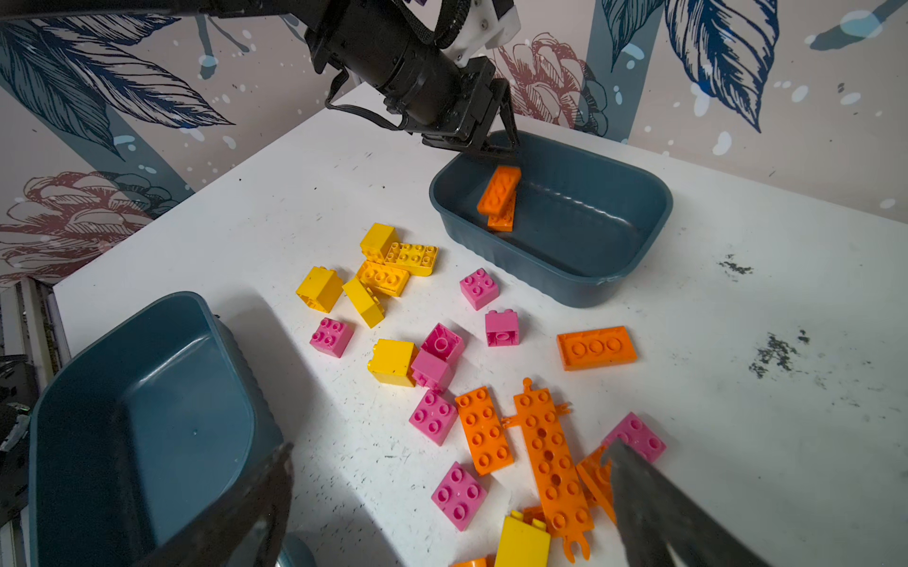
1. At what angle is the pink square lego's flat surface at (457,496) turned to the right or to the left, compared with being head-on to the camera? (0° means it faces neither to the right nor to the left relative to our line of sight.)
8° to the left
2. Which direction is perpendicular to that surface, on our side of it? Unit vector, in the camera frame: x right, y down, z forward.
(-0.14, -0.56, -0.82)
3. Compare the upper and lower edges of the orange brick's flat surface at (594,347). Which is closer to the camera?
The lower edge
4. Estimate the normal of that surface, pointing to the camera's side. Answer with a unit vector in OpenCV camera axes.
(-0.17, -0.52, -0.84)
